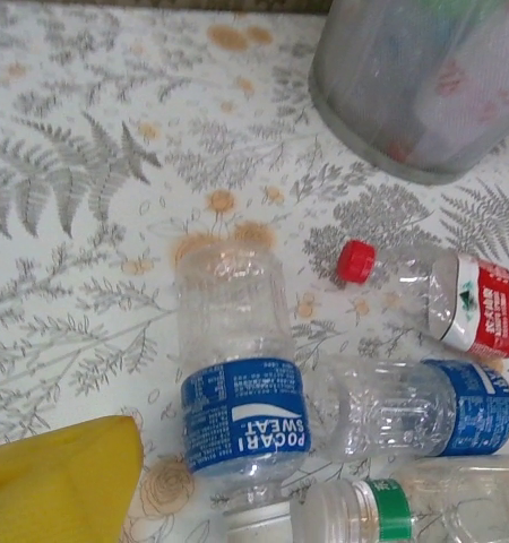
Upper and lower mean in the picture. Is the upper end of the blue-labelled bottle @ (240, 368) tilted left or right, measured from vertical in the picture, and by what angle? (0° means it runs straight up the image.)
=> 7 degrees left
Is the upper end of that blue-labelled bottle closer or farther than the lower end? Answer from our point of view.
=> farther
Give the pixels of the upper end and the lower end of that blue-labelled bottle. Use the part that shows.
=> (224, 242) and (258, 507)
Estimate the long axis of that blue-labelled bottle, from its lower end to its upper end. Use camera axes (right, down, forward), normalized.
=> [-0.13, -0.85, 0.52]
